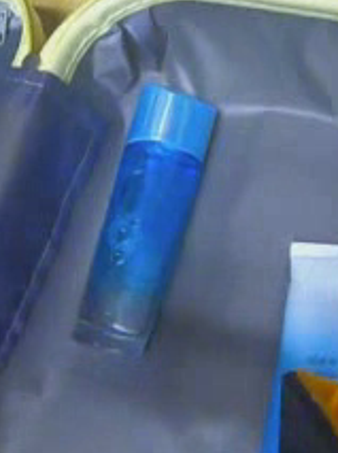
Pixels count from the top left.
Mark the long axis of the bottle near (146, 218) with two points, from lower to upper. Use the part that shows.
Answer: (107, 347) and (182, 89)
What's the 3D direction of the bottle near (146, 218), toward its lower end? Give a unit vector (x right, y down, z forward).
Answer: x=-0.22, y=0.94, z=-0.26
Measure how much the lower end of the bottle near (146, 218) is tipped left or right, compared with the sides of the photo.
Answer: Left by 16 degrees.
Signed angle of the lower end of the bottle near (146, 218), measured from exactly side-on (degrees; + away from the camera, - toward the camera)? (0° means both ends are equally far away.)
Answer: -16
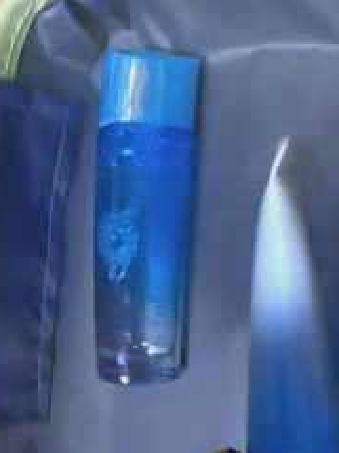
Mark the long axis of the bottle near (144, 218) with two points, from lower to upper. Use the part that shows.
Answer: (146, 383) and (150, 54)
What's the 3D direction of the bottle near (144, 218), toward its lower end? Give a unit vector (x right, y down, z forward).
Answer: x=-0.01, y=1.00, z=-0.09
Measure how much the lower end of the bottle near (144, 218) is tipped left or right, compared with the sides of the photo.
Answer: Left by 1 degree.
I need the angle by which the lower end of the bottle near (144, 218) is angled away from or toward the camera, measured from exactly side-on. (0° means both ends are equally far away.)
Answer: Toward by 7 degrees.
